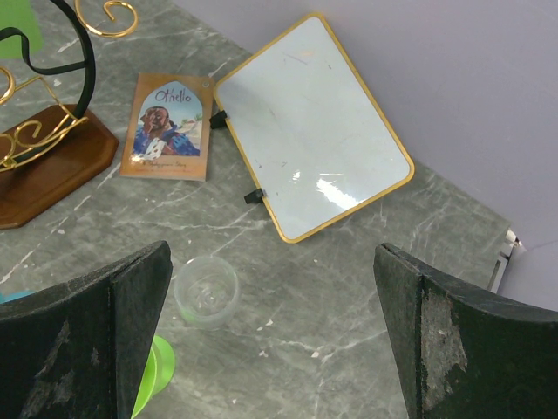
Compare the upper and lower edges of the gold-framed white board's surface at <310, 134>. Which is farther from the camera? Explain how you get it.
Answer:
Normal (right, down, forward): x=-0.38, y=-0.07, z=-0.92
Result: upper
